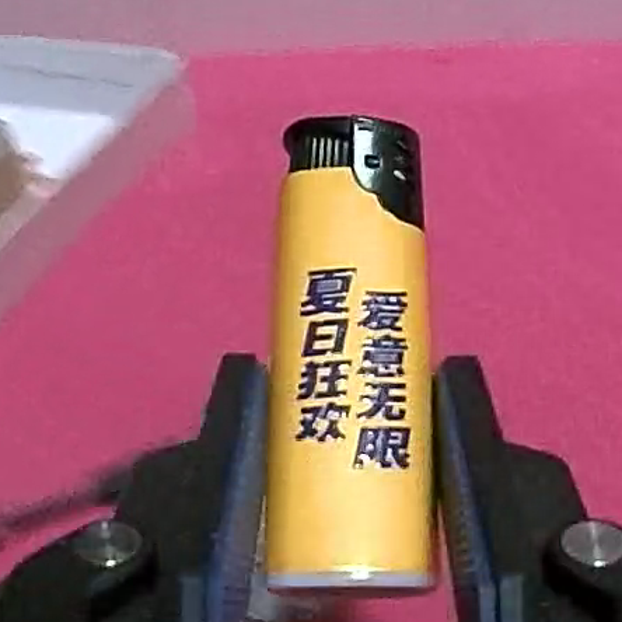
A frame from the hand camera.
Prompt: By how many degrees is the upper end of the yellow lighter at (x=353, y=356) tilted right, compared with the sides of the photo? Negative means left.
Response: 0

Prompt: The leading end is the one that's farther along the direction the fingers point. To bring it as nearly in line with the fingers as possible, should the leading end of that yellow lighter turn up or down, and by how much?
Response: Turn it 41 degrees down

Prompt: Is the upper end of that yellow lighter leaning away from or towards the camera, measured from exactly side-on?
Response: Away

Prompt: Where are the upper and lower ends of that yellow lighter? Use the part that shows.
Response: (x=354, y=115) and (x=352, y=595)

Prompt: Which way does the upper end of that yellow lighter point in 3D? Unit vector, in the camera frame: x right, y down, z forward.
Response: (0.03, -0.91, 0.41)

